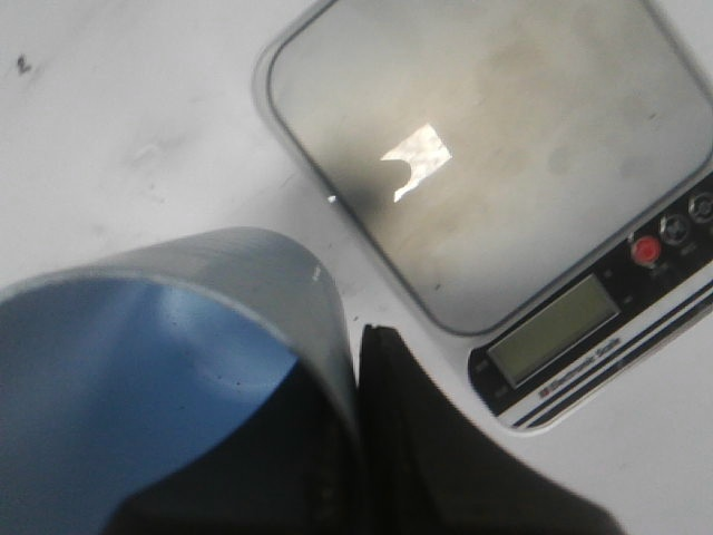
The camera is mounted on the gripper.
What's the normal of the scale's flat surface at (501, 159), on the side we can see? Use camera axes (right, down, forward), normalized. (0.00, 0.15, -0.99)
